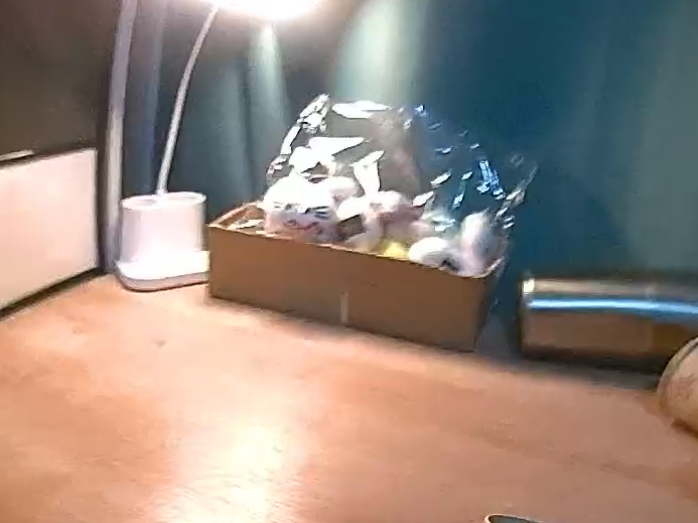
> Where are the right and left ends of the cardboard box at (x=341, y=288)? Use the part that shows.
(x=484, y=323) and (x=200, y=256)
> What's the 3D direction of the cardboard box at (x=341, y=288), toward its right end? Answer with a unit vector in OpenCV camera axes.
(0.91, 0.22, -0.34)
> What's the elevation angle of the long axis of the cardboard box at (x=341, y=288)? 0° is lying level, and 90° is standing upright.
3 deg.
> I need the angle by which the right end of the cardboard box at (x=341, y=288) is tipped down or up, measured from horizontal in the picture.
Down by 13 deg.
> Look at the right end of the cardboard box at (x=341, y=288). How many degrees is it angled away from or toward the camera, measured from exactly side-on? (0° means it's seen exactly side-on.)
Toward by 21 deg.
